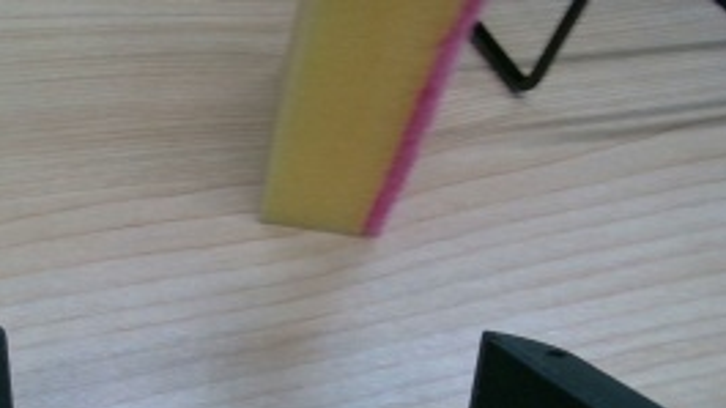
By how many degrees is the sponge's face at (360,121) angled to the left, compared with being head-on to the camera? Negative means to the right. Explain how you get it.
Normal (right, down, forward): x=-0.01, y=0.68, z=-0.73
Result: 0
